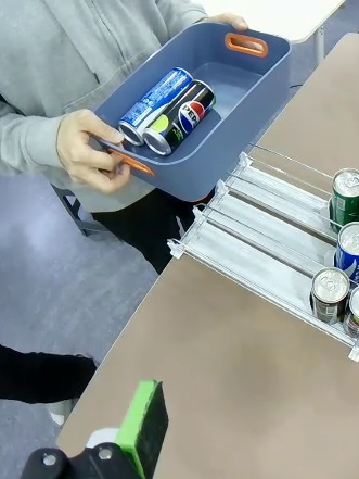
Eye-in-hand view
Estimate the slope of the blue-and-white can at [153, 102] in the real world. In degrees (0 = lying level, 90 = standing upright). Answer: 1°.
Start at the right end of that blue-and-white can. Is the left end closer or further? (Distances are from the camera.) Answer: Closer.
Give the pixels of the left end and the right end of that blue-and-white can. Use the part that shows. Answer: [121, 135] and [186, 71]
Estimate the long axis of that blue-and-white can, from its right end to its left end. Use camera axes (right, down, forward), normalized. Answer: (-0.60, 0.78, -0.19)
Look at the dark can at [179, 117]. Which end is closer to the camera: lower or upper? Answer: Lower.
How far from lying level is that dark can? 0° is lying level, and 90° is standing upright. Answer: 2°.
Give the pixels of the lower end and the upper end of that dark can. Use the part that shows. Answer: [151, 149] and [208, 87]
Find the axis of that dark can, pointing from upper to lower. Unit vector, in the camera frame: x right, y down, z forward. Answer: (-0.56, 0.78, -0.26)
